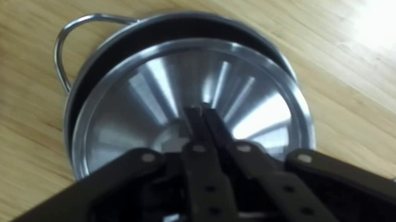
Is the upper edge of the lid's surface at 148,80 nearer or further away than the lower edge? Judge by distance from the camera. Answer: nearer
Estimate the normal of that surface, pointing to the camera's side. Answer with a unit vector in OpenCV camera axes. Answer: [0.09, 0.28, -0.96]
